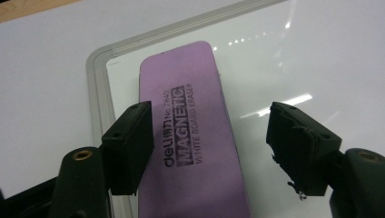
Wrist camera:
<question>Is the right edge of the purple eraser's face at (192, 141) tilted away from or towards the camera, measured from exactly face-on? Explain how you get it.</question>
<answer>Normal (right, down, forward): (-0.21, -0.48, -0.85)
Result: Towards</answer>
